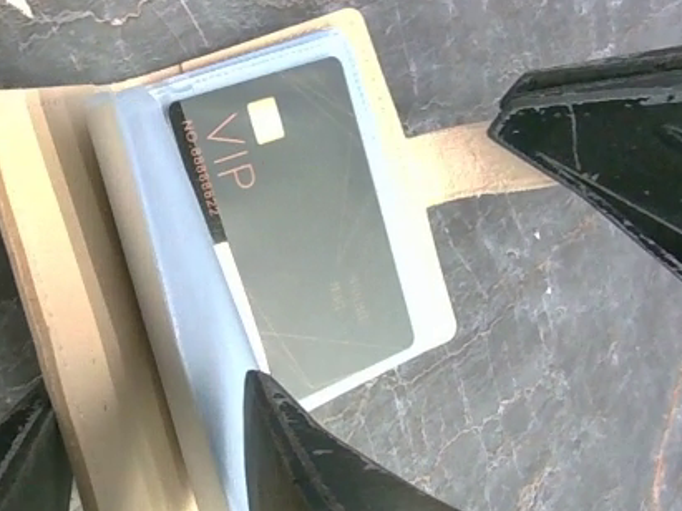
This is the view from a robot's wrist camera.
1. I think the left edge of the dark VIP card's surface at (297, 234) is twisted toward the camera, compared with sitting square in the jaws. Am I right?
Yes.
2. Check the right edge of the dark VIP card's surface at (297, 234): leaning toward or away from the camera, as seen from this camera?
Away.
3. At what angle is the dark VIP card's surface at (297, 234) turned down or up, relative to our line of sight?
Up by 3 deg.
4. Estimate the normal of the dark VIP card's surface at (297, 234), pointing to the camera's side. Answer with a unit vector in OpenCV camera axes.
[0.58, -0.01, -0.81]
